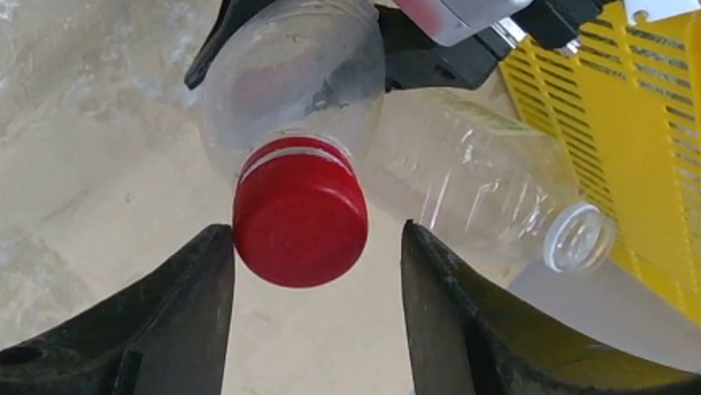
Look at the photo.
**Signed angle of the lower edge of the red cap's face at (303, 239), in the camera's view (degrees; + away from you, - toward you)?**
35

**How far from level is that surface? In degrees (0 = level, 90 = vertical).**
24°

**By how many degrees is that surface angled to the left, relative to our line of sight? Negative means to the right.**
-8

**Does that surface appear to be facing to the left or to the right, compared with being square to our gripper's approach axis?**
to the right

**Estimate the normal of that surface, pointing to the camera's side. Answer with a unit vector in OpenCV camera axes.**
[0.17, 0.51, -0.84]

